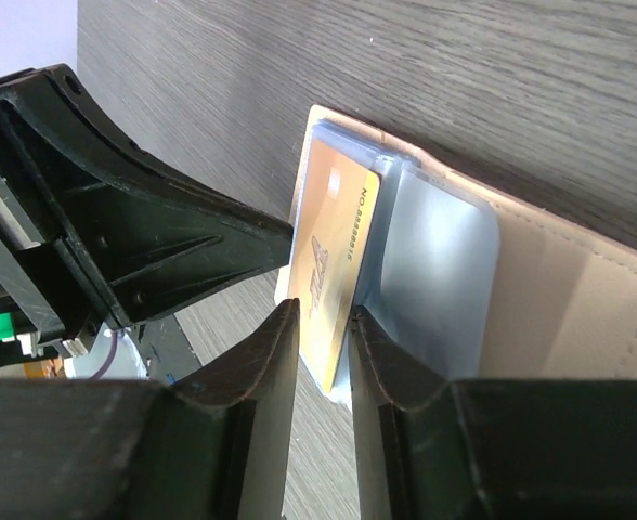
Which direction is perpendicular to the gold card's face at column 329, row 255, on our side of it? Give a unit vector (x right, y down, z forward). x=-0.88, y=0.01, z=-0.47
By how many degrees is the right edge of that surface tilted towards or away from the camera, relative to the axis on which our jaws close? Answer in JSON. {"direction": "towards", "degrees": 61}
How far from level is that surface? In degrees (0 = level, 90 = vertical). 12°.
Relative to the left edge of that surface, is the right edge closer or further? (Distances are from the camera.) Closer.
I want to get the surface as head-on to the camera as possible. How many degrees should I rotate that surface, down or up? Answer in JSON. {"turn": "none", "degrees": 0}
